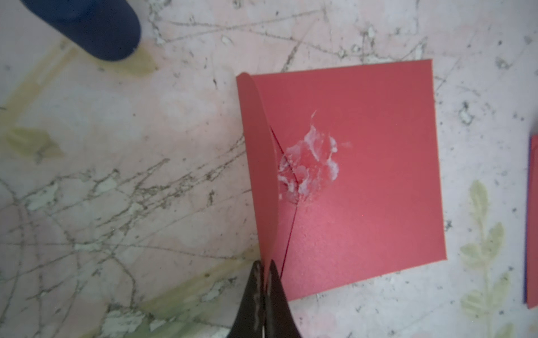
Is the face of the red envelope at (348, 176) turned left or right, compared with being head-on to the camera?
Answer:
Right
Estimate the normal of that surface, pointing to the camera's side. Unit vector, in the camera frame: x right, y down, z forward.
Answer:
[0.19, 0.08, -0.98]
